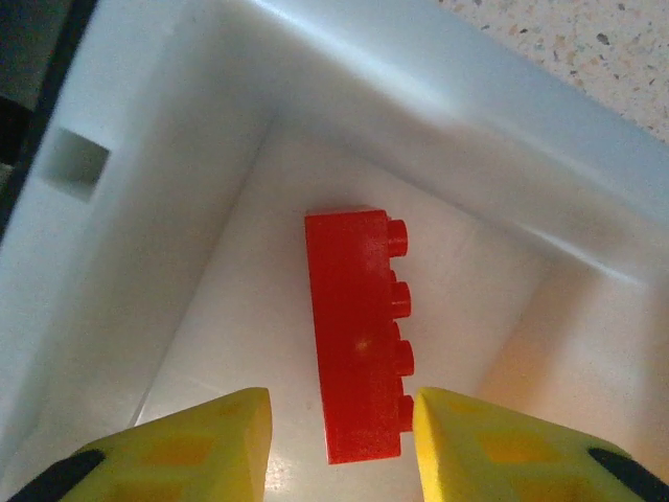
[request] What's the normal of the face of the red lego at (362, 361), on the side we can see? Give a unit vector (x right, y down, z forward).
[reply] [0.03, 0.15, -0.99]
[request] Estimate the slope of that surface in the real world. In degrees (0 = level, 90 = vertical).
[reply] 2°.
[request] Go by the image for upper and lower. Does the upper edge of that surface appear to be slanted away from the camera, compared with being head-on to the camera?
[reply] Nope.
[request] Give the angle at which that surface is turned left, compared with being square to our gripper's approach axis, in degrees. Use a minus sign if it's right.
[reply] -2
